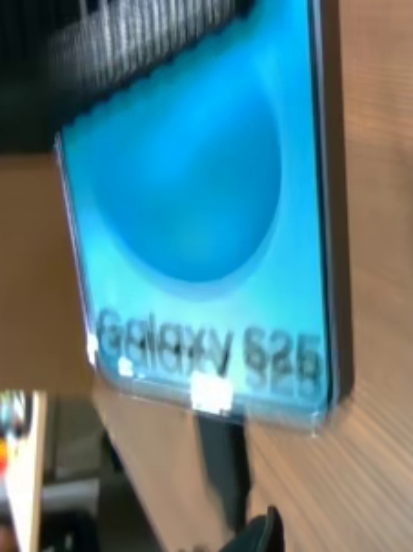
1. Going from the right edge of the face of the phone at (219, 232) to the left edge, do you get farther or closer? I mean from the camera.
farther
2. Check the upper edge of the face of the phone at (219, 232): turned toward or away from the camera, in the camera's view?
toward
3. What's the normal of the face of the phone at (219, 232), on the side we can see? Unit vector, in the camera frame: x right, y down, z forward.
(-0.69, 0.19, -0.70)
